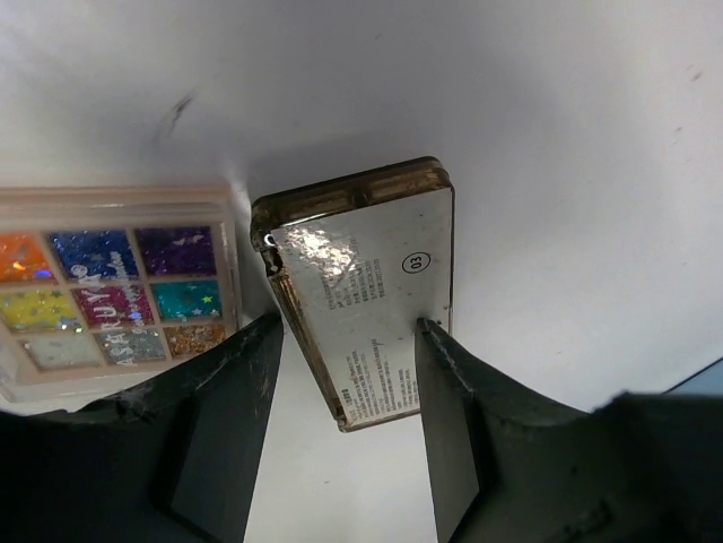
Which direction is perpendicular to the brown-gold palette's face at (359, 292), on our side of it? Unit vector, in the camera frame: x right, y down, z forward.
x=0.20, y=0.70, z=-0.69
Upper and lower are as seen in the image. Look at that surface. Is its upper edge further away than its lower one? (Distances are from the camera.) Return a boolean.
False
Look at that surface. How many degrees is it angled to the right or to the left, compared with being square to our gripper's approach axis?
To the right by 12 deg.
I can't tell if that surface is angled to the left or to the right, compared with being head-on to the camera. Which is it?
To the right.
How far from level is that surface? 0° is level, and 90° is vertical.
2 deg.
